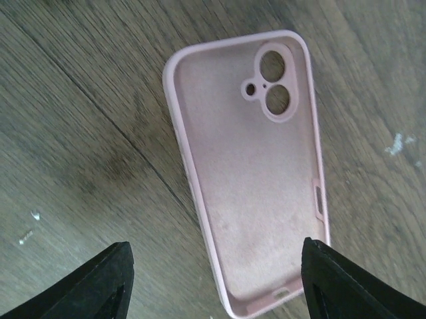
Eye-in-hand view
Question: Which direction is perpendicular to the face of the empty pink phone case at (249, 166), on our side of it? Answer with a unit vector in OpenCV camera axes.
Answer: [0.36, 0.16, -0.92]

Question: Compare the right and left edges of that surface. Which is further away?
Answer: the right edge

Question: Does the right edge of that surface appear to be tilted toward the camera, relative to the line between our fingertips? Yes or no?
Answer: no

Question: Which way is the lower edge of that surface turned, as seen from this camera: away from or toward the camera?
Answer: away from the camera

